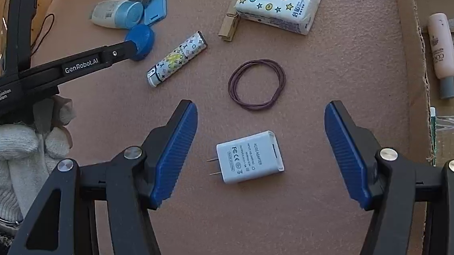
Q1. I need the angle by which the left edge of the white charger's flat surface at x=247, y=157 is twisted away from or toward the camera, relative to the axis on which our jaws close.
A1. 17° away from the camera.

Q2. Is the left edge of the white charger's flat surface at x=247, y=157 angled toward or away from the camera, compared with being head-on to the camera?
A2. Away from the camera.

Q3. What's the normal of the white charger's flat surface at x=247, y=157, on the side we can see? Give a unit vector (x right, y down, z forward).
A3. (-0.40, -0.14, -0.91)

